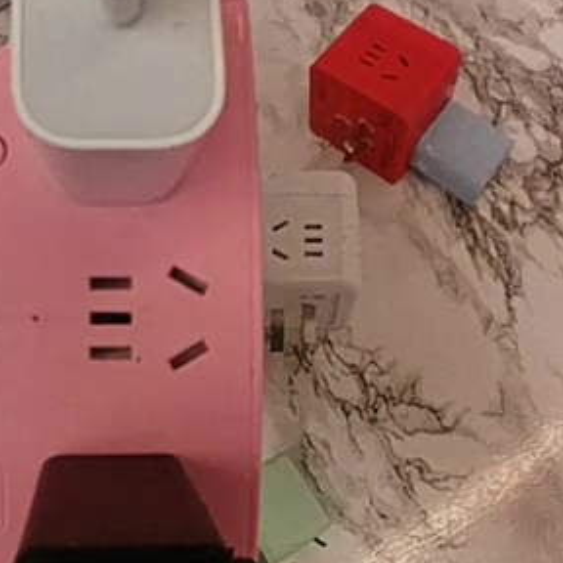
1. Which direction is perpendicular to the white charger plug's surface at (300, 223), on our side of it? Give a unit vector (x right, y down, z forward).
x=0.00, y=-0.38, z=-0.92
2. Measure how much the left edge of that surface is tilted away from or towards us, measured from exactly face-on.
1 degree towards us.
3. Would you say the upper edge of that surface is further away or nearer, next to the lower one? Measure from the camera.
Further away.
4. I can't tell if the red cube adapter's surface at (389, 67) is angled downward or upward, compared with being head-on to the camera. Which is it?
Upward.
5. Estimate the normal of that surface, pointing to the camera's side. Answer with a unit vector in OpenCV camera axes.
x=0.00, y=-0.38, z=-0.93
